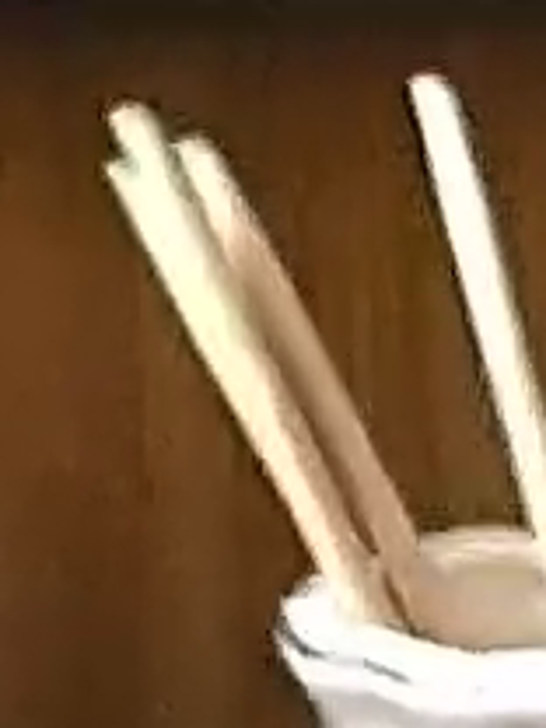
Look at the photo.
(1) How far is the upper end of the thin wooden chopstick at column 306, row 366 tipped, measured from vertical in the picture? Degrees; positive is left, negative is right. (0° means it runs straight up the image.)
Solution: 27
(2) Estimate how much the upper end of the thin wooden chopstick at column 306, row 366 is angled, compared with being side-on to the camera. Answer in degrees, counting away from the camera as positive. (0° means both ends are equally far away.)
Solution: 0
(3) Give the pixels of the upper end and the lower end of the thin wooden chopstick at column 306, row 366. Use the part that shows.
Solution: column 188, row 134 and column 425, row 600
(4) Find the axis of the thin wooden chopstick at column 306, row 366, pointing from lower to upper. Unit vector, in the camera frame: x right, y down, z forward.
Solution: [-0.45, -0.89, 0.00]
